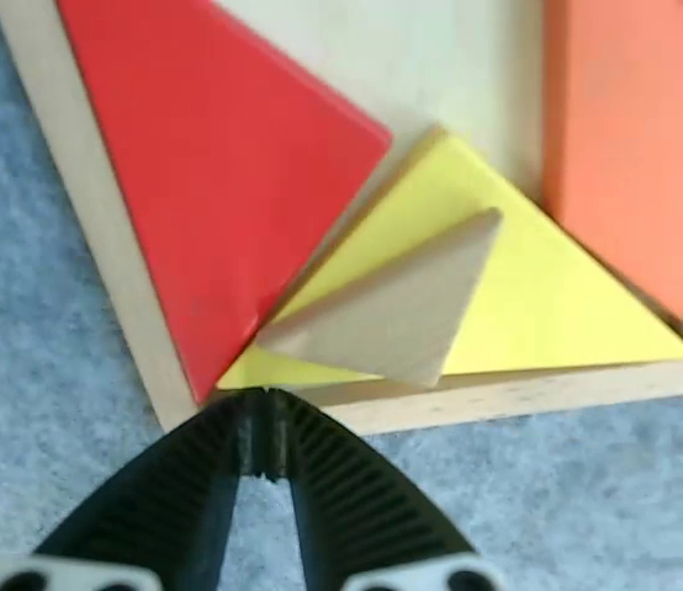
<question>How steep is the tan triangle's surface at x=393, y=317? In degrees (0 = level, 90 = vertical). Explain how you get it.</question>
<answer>Normal (right, down, forward): x=0.05, y=0.44, z=-0.90
Up: x=0.03, y=0.43, z=-0.90
Result: 1°</answer>
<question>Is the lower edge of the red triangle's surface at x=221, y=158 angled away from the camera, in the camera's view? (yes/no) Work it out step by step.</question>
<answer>Normal (right, down, forward): x=0.03, y=0.43, z=-0.90
Result: Yes</answer>
